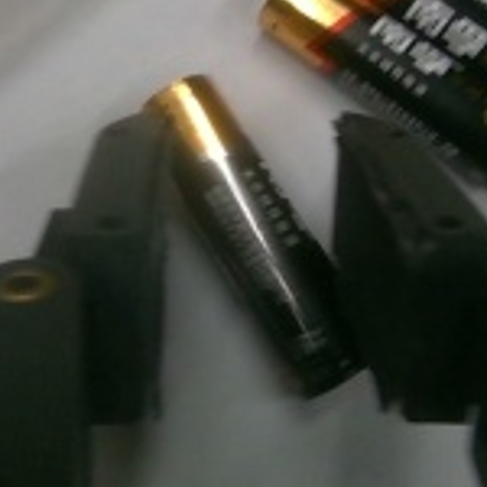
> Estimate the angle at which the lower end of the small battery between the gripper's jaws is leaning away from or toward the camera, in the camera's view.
Toward by 5°
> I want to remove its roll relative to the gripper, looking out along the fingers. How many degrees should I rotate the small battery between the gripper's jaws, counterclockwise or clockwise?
Turn it clockwise by 33°
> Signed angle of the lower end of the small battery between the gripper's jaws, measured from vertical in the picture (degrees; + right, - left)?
29
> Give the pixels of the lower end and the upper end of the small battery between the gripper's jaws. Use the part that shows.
(339, 384) and (171, 84)
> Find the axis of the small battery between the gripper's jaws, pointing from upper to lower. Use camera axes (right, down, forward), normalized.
(0.48, 0.87, -0.07)
